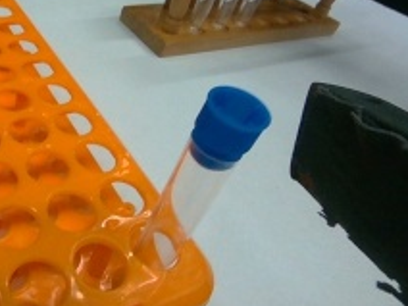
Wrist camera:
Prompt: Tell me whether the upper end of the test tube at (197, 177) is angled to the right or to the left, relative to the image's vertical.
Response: To the right

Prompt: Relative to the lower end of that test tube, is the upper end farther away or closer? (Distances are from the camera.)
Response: Closer

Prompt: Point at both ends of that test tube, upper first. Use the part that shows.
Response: (248, 93) and (146, 263)

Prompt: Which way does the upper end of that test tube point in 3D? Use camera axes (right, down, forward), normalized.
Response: [0.38, -0.66, -0.65]

